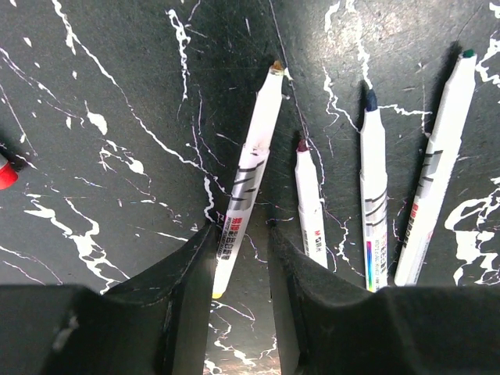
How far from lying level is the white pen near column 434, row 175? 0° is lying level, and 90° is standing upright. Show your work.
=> Ends: lower column 402, row 286; upper column 470, row 50
Axis, upper to lower (right, down, forward): (0.14, 0.78, 0.61)
Up: (0.00, 0.65, -0.76)
Result: 2 degrees
